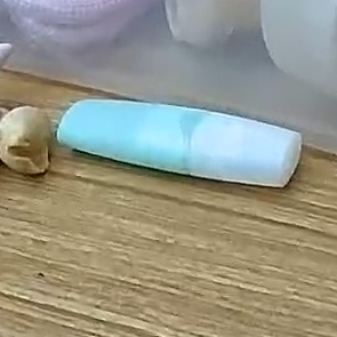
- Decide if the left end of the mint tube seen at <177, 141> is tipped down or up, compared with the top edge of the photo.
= Up.
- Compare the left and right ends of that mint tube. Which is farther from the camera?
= Left.
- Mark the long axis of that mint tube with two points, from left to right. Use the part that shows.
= <56, 121> and <299, 164>
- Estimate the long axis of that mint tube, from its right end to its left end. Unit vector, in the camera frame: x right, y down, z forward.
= [-0.89, -0.18, 0.42]
